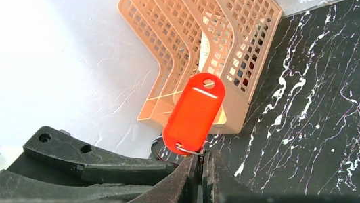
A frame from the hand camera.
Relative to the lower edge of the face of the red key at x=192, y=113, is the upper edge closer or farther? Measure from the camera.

farther

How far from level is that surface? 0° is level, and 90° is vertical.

53 degrees

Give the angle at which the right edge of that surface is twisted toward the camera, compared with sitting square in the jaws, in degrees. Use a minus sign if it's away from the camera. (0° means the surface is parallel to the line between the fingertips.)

-3

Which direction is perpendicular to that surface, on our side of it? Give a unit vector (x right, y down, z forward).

[-0.05, -0.39, -0.92]

